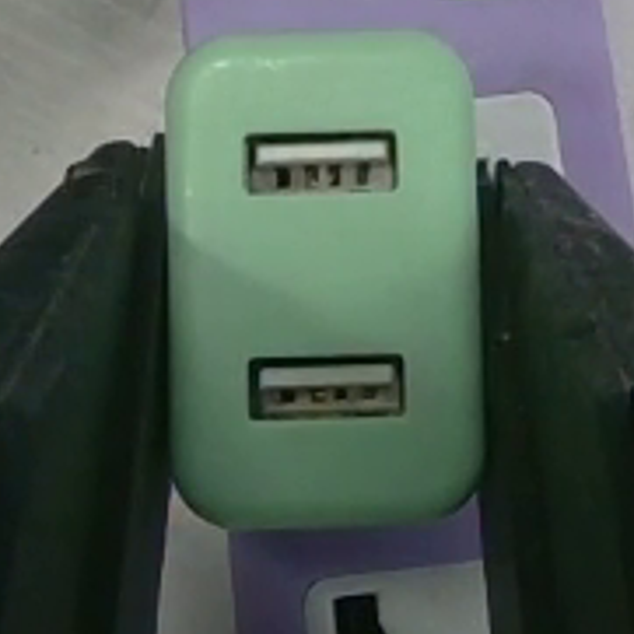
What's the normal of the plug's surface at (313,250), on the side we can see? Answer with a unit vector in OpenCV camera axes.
(-0.02, -0.02, -1.00)
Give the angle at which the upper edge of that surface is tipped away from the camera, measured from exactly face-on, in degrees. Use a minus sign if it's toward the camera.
4
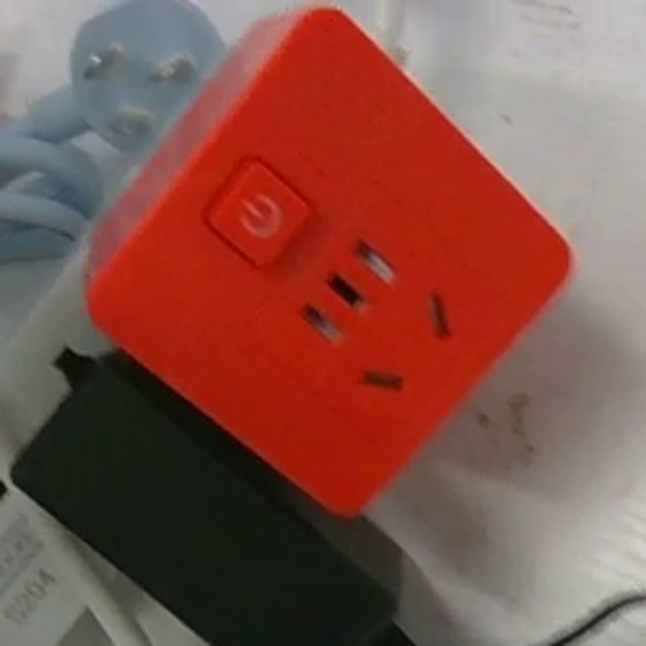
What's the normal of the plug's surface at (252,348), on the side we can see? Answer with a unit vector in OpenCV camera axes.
(0.17, 0.18, -0.97)
